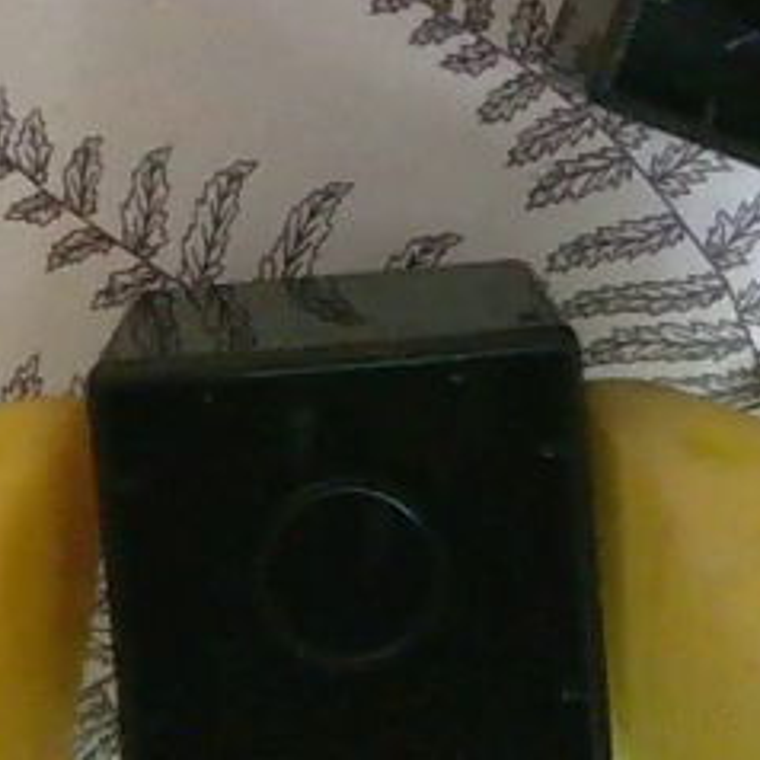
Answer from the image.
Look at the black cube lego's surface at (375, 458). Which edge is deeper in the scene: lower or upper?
the lower edge
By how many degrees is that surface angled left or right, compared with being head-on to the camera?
2 degrees right
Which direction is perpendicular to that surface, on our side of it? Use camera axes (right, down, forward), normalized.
(0.03, 0.30, -0.95)
